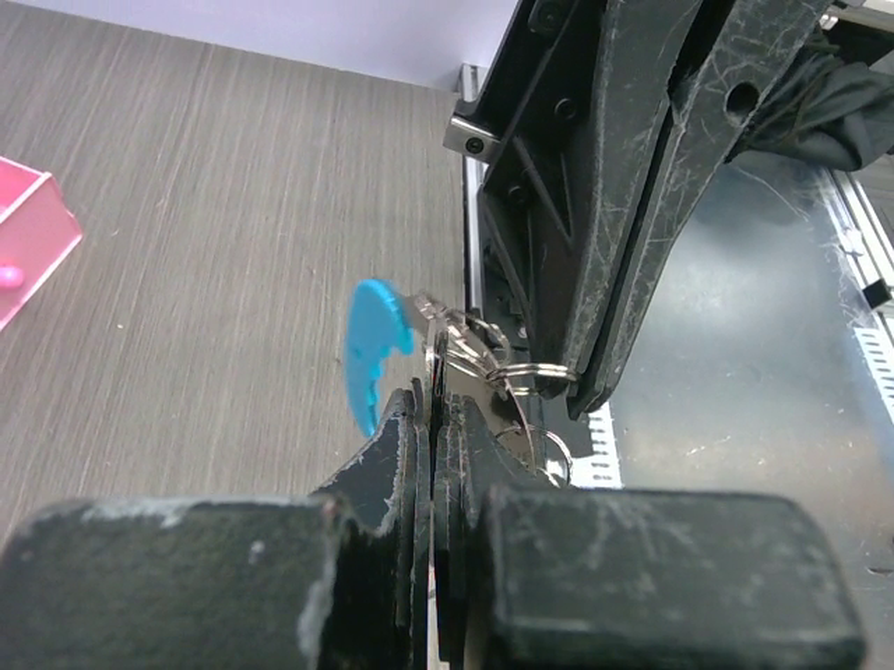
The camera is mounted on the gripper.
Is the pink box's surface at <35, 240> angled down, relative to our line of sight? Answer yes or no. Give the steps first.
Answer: Normal (right, down, forward): [0.92, 0.37, 0.08]
Result: yes
